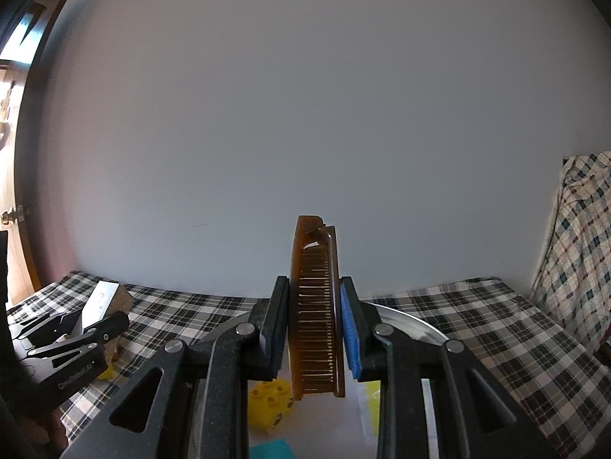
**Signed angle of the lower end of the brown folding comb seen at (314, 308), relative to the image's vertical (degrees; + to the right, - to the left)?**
-1

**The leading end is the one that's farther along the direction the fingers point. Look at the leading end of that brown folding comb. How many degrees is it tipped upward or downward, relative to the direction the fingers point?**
34 degrees upward.

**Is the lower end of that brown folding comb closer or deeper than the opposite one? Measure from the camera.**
Closer.

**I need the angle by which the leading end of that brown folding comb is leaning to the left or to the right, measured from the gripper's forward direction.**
2 degrees to the right.

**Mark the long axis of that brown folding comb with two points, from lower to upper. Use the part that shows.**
(312, 400) and (316, 215)

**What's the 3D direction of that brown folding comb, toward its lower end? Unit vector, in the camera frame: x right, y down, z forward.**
[-0.04, 0.77, -0.63]

